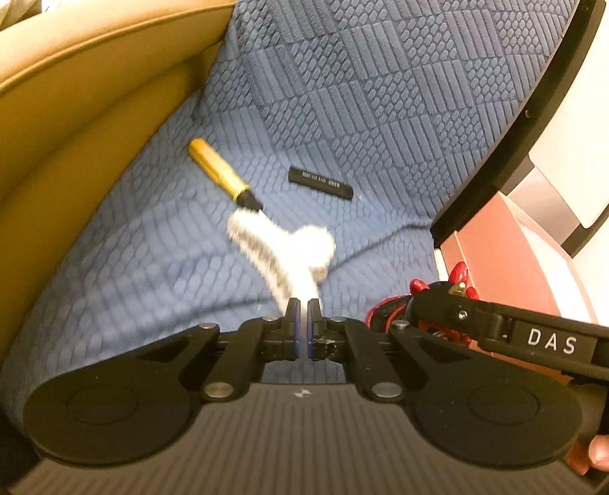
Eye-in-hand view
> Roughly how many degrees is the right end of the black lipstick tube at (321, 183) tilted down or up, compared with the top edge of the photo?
down by 19°
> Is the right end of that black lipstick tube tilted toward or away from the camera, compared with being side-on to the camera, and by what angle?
away by 20°
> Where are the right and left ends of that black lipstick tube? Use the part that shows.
(353, 195) and (288, 172)
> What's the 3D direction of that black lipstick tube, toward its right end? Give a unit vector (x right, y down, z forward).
x=0.91, y=0.23, z=0.34
